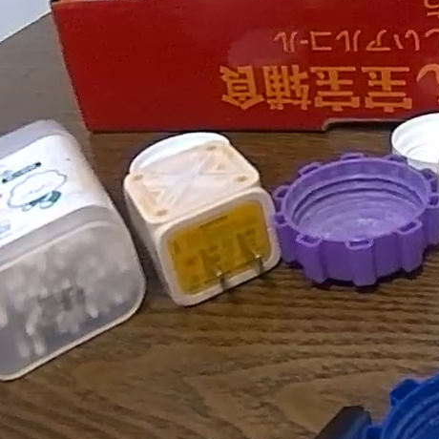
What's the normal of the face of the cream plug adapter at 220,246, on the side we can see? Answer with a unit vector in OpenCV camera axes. x=0.34, y=0.41, z=-0.85
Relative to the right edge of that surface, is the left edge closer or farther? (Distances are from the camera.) Closer.
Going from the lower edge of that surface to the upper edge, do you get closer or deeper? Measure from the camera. Closer.
